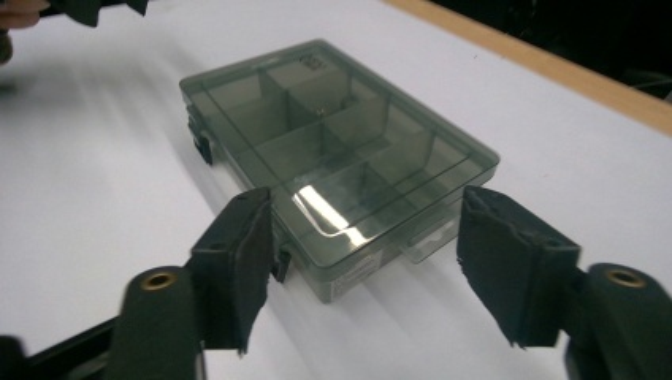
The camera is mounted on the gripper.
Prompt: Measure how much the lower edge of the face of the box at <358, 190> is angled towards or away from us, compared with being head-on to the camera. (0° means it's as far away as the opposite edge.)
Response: Towards us by 44 degrees.

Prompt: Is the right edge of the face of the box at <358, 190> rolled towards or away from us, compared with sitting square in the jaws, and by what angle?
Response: Away from us by 1 degree.

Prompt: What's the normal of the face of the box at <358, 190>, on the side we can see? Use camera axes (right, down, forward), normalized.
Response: x=0.03, y=-0.69, z=-0.72

